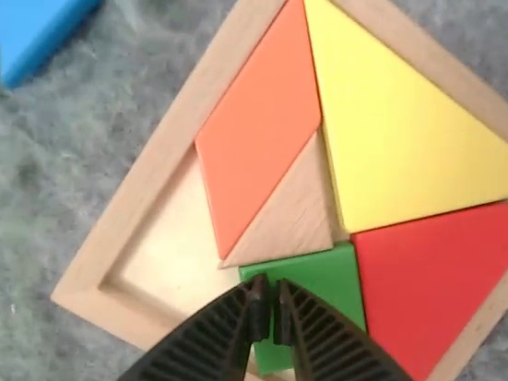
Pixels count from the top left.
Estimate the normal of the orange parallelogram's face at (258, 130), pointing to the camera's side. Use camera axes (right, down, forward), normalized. (0.00, 0.11, -0.99)
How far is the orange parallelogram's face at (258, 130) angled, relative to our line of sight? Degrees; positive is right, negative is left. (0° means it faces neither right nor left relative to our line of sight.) 1
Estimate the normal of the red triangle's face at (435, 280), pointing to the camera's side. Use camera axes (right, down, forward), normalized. (0.02, 0.14, -0.99)
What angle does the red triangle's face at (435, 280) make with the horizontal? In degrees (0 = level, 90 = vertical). 2 degrees
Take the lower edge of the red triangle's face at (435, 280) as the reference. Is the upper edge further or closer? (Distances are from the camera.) closer
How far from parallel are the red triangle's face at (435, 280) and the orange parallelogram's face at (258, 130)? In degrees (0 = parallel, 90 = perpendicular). 2 degrees
